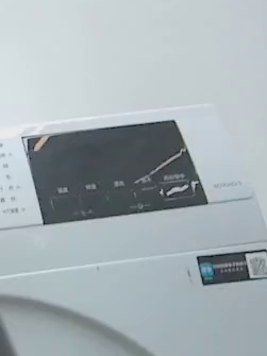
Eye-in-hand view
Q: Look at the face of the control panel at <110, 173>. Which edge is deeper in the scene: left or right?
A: Right.
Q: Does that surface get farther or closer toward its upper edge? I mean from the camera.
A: Farther.
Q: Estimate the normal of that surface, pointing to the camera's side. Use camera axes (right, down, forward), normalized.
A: x=0.40, y=-0.29, z=-0.87
